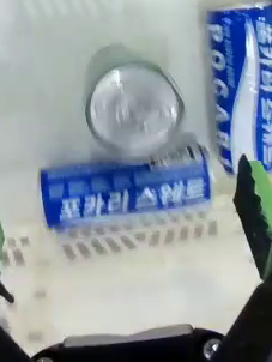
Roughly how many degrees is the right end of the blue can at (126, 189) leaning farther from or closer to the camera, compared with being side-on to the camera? farther from the camera by 2°
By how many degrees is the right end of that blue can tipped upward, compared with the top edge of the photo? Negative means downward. 8
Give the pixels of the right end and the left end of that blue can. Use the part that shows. (209, 176) and (42, 199)
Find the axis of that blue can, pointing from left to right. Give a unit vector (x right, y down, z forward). (0.99, -0.14, 0.06)
